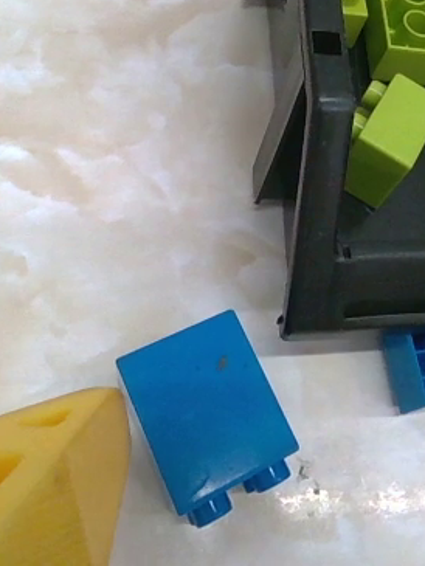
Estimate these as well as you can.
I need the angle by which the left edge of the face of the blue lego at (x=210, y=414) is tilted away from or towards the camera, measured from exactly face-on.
4° towards
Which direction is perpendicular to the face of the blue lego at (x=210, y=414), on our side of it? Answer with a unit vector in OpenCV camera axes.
[0.08, -0.32, -0.94]
